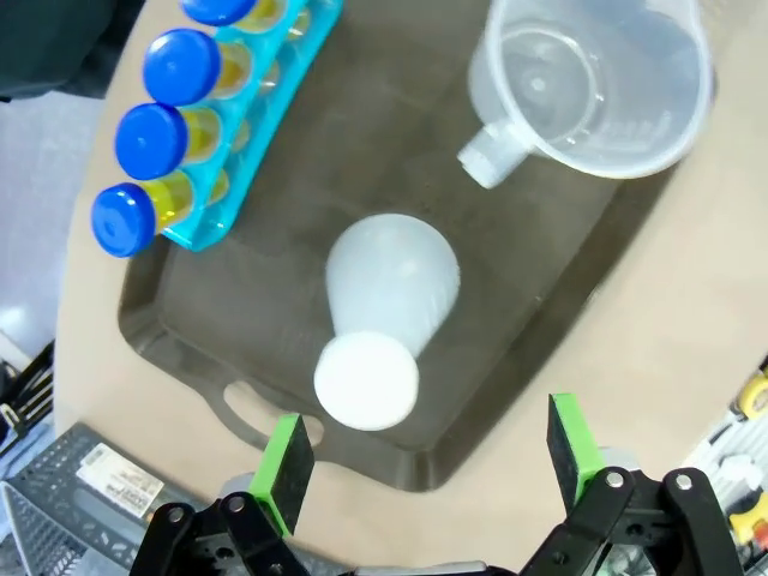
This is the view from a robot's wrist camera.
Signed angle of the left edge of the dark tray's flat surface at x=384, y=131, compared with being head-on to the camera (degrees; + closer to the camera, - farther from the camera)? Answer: -5
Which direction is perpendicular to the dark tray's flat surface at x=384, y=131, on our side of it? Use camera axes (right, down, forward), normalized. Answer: (-0.10, 0.35, -0.93)
